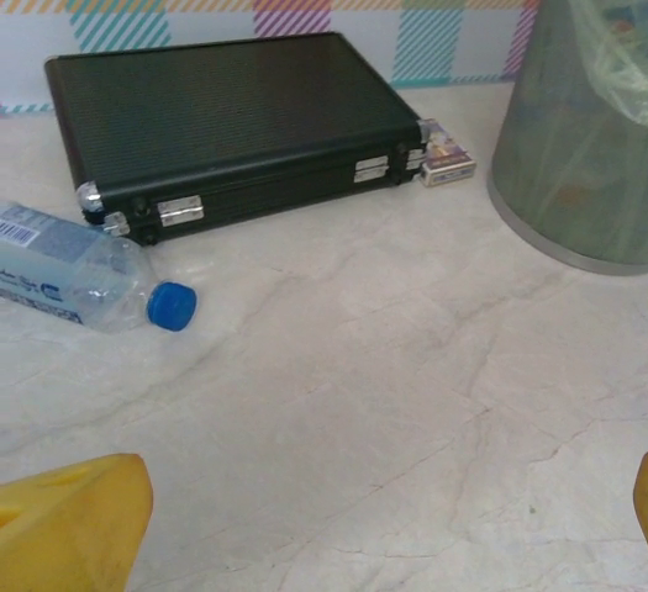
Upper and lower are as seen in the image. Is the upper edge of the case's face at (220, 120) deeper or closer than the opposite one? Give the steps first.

Normal (right, down, forward): [0.05, -0.61, -0.79]
Result: Deeper

